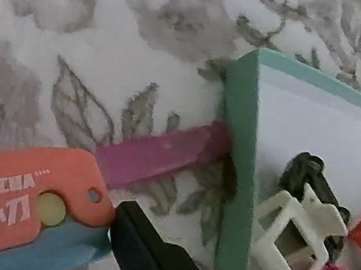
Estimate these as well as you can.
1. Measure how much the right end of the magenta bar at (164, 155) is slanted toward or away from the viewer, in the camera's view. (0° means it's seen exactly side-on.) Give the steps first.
Ends: right (229, 137); left (97, 172)
Axis, left to right (right, down, forward): (0.77, -0.18, 0.61)
Result: Away by 36 degrees.
